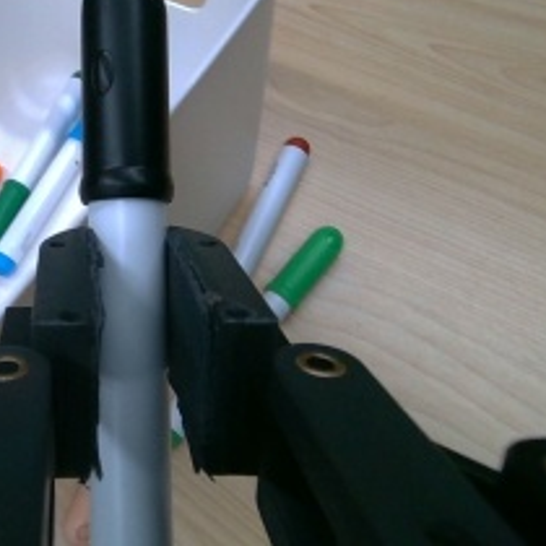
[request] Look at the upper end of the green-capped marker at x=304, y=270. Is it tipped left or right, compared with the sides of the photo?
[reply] right
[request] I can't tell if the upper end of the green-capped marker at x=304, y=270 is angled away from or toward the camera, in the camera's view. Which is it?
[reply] away
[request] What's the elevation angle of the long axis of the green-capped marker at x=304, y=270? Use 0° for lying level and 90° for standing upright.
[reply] 1°
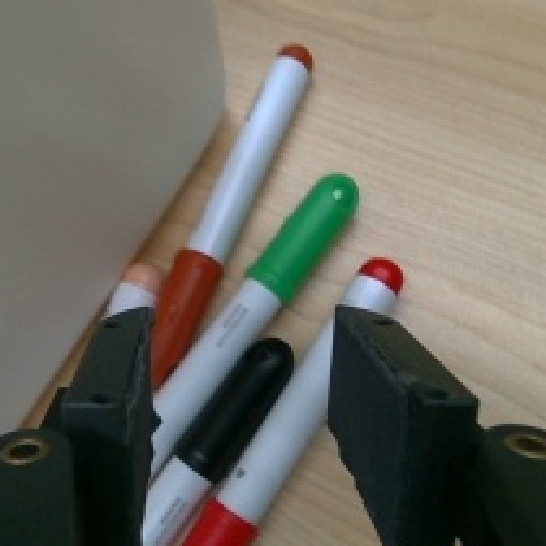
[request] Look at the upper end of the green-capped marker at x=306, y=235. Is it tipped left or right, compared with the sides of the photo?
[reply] right
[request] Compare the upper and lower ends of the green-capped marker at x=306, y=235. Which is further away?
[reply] upper
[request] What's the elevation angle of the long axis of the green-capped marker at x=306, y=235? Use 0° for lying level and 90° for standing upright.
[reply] 2°
